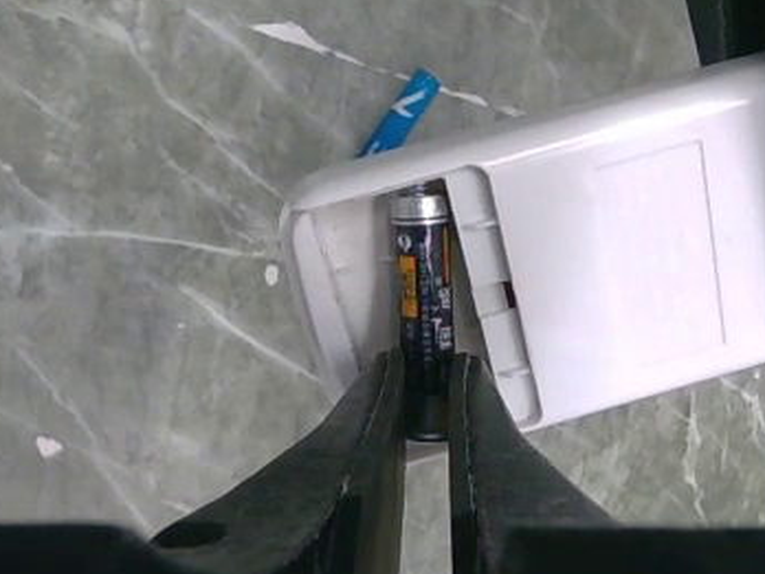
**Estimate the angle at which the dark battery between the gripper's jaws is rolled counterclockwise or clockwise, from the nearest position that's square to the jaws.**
3 deg counterclockwise

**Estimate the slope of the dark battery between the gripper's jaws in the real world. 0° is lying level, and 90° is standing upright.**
8 deg

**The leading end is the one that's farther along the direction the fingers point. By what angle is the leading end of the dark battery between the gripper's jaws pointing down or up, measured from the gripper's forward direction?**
56 deg up

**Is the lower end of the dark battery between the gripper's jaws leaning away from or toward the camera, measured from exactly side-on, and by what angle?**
19 deg away

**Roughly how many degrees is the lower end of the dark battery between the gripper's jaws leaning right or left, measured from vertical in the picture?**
3 deg right

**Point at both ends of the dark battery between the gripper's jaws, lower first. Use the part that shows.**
x=432, y=441 and x=419, y=190

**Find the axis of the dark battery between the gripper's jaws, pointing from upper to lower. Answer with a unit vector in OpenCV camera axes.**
(0.06, 0.96, 0.29)

